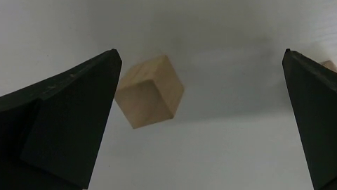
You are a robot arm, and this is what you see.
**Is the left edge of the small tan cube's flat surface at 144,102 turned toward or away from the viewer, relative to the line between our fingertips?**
away

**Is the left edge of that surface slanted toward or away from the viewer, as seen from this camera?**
away

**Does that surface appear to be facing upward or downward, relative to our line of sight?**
down

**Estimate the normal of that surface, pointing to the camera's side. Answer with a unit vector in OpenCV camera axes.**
[-0.27, 0.55, -0.79]

